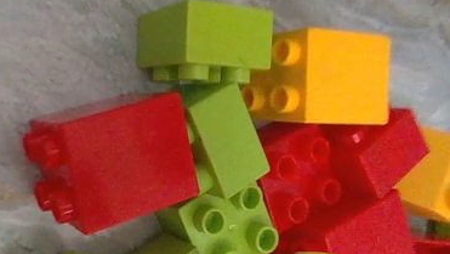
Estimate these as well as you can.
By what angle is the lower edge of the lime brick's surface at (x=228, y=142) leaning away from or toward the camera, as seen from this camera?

Away from the camera by 6 deg.

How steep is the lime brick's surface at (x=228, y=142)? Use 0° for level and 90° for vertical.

2 deg.

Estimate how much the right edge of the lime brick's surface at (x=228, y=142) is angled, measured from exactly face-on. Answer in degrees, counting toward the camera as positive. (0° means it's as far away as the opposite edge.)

-37

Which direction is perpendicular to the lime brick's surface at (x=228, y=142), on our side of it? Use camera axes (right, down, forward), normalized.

[0.59, 0.06, -0.81]

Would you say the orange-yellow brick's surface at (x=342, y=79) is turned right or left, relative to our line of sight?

Right.

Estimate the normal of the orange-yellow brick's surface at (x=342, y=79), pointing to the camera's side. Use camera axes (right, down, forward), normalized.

[0.61, 0.06, -0.79]

